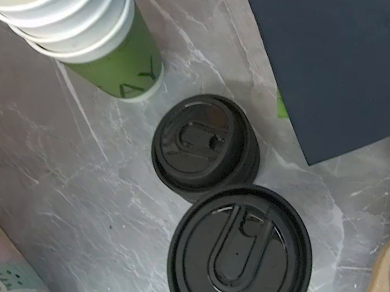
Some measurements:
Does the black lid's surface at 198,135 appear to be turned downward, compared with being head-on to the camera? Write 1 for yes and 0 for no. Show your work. Normal (right, down, forward): x=-0.35, y=-0.37, z=-0.86
Result: 0
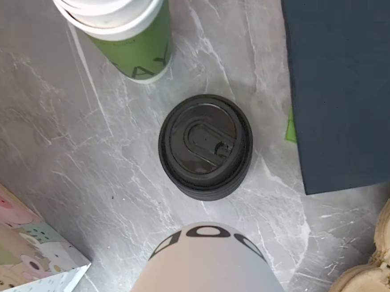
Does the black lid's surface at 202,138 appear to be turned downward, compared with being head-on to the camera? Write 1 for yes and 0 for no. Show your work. Normal (right, down, forward): x=-0.14, y=-0.32, z=-0.94
Result: 0
